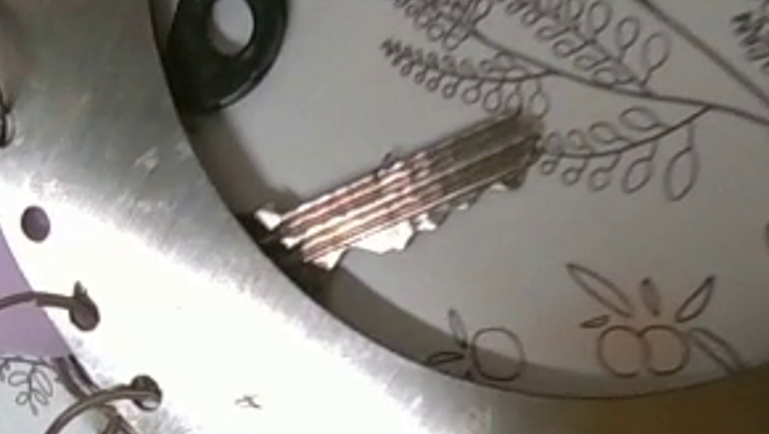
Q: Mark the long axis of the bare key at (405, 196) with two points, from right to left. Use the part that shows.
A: (543, 132) and (270, 260)
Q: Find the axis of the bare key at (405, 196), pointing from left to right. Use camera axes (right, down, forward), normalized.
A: (0.87, -0.40, -0.30)
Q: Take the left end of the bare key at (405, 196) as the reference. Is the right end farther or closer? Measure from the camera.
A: closer
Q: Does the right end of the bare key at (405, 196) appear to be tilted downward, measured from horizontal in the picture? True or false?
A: false
